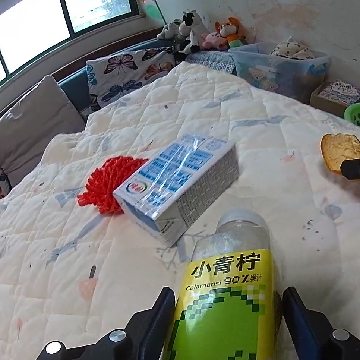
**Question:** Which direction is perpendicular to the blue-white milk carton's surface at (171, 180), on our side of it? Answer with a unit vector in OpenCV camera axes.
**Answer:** x=-0.26, y=-0.71, z=-0.65

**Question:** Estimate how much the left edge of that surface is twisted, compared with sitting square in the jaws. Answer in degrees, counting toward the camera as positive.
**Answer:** -7

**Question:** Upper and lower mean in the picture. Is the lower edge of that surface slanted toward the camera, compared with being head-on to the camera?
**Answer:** Yes

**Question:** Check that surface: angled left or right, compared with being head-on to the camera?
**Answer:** Left

